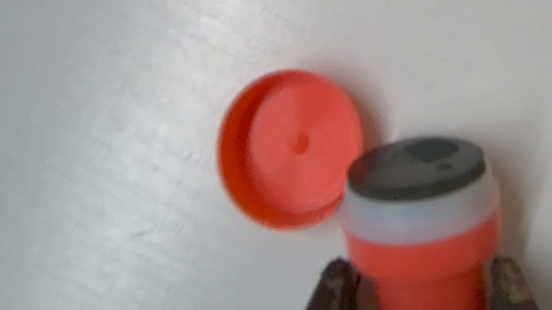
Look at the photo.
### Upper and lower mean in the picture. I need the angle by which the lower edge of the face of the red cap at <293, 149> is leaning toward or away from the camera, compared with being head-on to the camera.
Away by 10 degrees.

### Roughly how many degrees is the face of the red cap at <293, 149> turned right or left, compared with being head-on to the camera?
Left by 15 degrees.

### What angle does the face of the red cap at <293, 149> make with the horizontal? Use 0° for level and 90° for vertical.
2 degrees.

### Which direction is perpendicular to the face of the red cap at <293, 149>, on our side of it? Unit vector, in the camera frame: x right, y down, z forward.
[-0.28, 0.18, -0.94]

